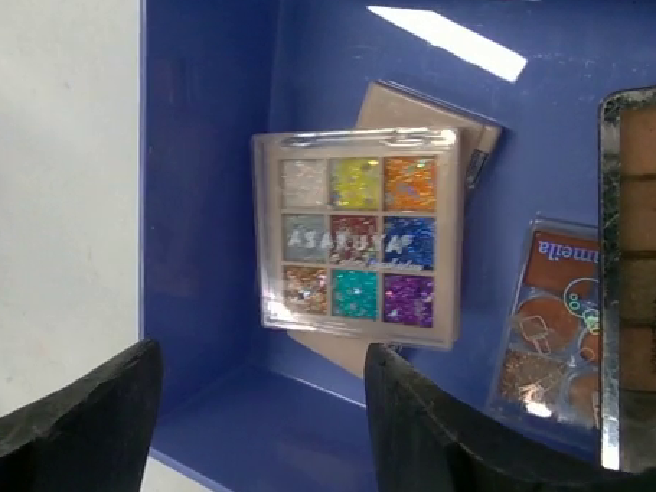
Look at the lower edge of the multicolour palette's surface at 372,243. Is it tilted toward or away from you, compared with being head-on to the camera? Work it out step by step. Normal (right, down, forward): (-0.46, 0.17, -0.87)
Result: away from me
